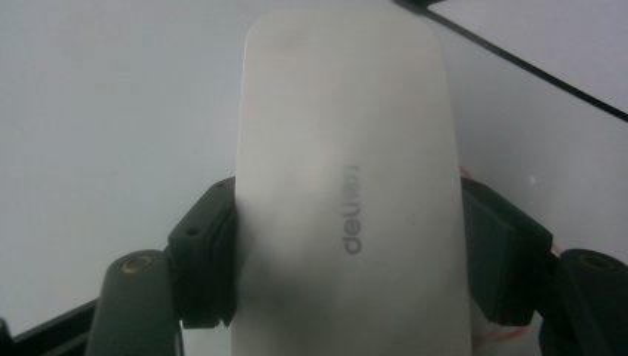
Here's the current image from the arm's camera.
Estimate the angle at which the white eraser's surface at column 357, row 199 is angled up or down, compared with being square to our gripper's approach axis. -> Up by 28°.
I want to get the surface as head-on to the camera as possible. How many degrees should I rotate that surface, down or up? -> Turn it down by 7°.
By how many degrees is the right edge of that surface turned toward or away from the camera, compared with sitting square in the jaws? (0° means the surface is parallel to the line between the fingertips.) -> Away by 1°.
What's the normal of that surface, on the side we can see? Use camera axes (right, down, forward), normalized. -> x=0.01, y=-0.19, z=-0.98
